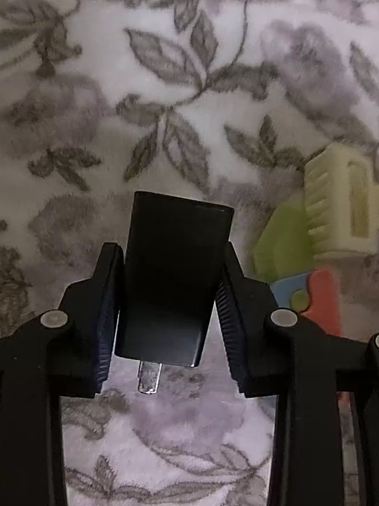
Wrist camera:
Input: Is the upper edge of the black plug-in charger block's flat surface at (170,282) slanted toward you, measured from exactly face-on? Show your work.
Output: Normal (right, down, forward): [0.05, 0.27, -0.96]
Result: yep
